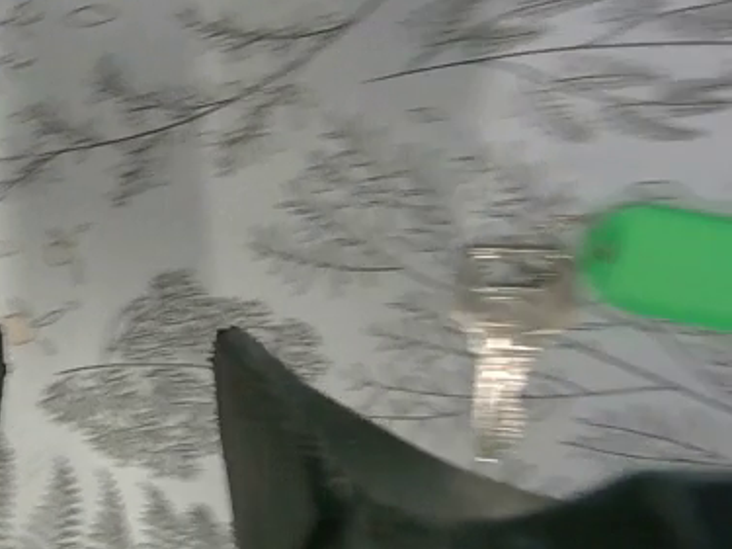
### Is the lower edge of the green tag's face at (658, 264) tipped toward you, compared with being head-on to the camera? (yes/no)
no

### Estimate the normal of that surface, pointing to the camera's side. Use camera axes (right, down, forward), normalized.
(-0.01, 0.36, -0.93)

